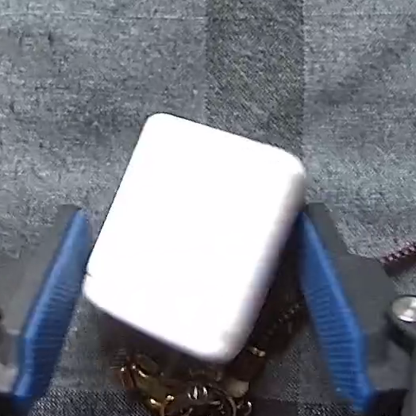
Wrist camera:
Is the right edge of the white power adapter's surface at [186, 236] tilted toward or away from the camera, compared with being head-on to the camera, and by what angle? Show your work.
Normal (right, down, forward): x=-0.18, y=-0.13, z=-0.98
Result: 13° toward
